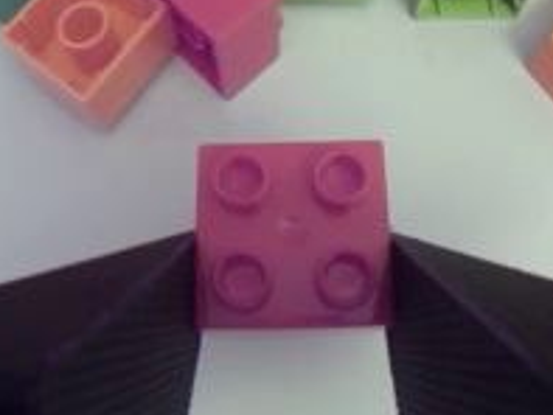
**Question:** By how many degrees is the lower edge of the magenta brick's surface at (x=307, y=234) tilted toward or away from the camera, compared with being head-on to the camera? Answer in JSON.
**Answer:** {"direction": "toward", "degrees": 3}

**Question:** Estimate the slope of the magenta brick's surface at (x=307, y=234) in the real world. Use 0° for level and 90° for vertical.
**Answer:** 10°.

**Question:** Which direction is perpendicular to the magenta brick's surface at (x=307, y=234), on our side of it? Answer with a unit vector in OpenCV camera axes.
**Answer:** [-0.04, -0.09, -1.00]

